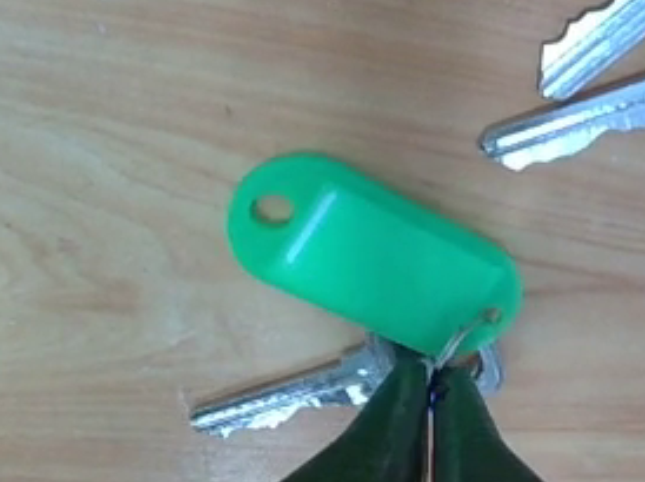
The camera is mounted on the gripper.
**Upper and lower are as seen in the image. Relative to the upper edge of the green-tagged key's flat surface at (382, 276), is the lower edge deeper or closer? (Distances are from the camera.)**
deeper

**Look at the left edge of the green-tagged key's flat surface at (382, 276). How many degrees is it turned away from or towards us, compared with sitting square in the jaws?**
9° towards

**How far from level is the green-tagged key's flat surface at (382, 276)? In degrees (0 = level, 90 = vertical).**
5°

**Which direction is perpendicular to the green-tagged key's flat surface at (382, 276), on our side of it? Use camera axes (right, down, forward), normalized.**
x=0.02, y=0.49, z=-0.87

